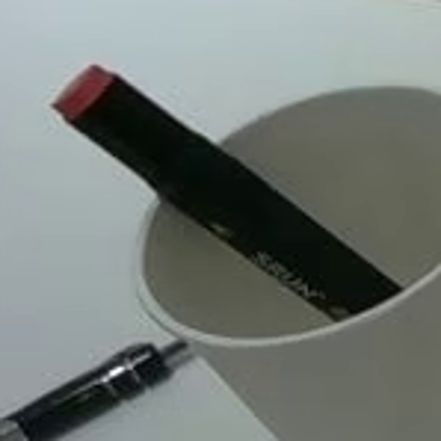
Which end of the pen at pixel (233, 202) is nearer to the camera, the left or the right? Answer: the left end
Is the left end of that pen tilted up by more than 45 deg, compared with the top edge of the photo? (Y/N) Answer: N
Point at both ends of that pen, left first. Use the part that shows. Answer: (72, 83) and (381, 311)
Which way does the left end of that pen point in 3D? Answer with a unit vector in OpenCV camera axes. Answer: (-0.75, -0.60, -0.29)
